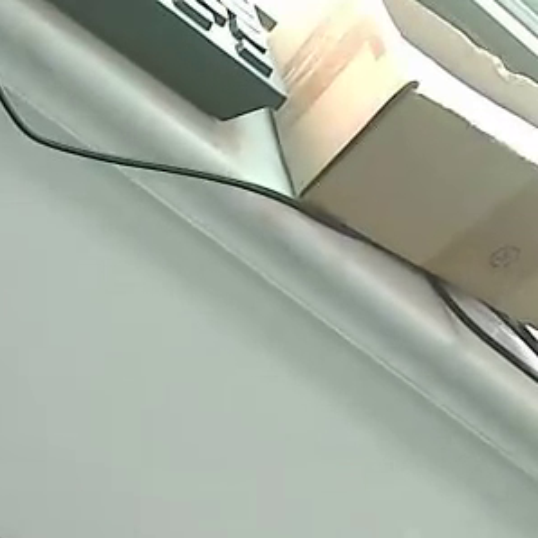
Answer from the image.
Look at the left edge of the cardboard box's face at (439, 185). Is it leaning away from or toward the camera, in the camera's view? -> Toward.
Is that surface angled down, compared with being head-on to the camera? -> Yep.
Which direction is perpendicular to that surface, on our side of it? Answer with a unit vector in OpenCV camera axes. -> x=0.09, y=0.67, z=-0.74
